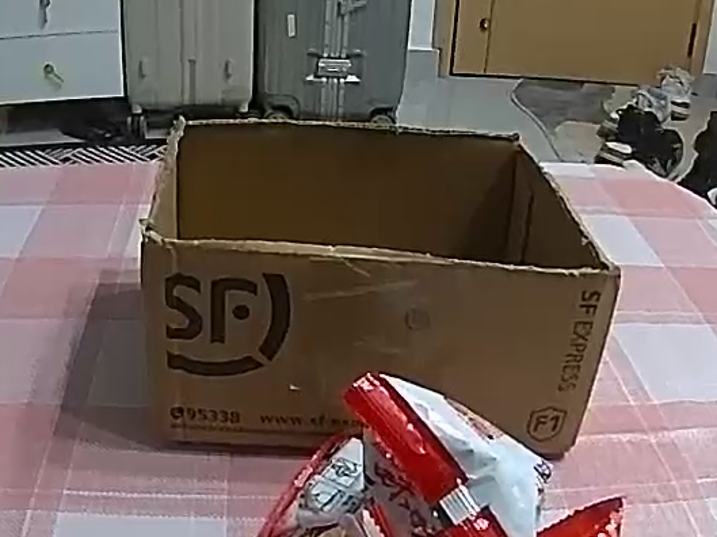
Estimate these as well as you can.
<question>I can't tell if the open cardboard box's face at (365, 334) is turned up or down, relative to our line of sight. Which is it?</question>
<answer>down</answer>
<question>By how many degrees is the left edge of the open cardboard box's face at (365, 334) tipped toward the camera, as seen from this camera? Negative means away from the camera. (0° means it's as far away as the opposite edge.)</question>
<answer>5</answer>
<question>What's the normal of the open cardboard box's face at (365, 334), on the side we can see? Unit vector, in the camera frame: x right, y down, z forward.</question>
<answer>(0.07, 0.48, -0.88)</answer>
